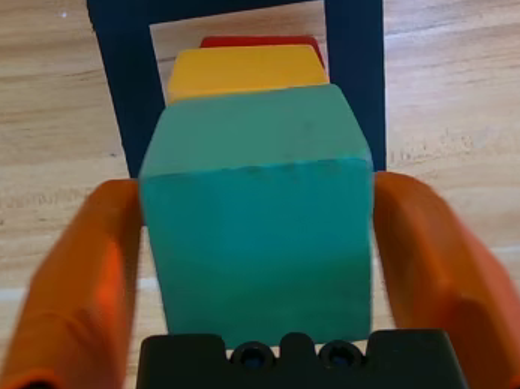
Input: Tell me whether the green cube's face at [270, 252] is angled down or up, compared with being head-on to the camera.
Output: Down
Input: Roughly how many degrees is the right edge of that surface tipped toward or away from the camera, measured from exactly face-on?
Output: 6° away
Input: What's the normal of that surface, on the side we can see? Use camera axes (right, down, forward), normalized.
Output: x=0.07, y=0.42, z=-0.90
